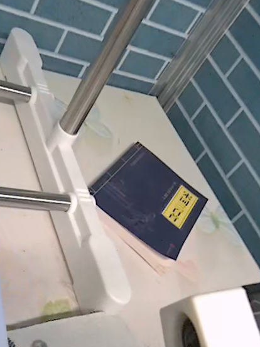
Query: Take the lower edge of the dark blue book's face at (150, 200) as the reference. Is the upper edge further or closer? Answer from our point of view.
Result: further
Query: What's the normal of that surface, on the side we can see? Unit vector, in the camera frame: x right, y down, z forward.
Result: (0.53, -0.69, -0.49)
